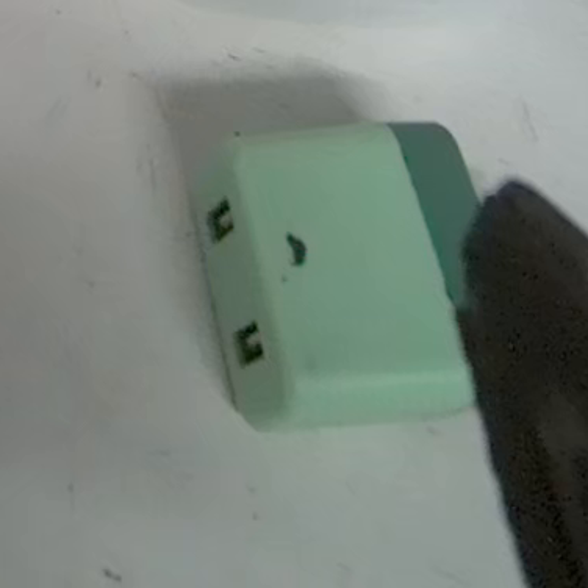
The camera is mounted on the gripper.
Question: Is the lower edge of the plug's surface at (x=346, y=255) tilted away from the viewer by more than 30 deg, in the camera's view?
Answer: no

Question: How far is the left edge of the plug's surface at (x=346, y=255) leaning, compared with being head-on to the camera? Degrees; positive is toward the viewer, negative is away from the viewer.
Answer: 22

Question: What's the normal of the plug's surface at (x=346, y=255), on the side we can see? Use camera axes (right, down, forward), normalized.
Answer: x=0.33, y=-0.21, z=-0.92

